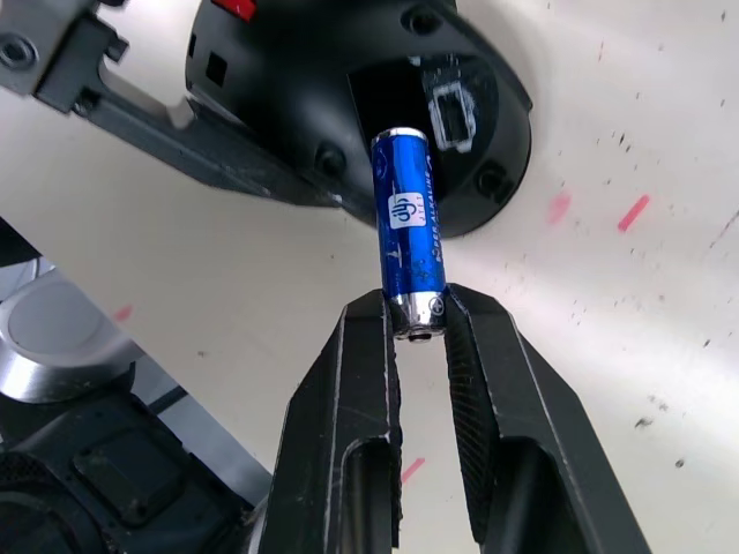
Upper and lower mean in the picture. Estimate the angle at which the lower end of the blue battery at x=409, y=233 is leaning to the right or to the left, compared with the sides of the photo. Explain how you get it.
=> Ends: lower x=424, y=335; upper x=394, y=127
Result: 8 degrees to the right
